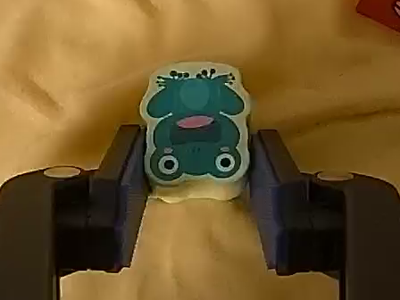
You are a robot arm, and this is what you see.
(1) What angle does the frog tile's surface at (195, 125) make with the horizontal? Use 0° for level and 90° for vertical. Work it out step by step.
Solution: Normal (right, down, forward): [-0.08, -0.31, -0.95]
Up: [0.09, -0.30, -0.95]
Result: 10 degrees
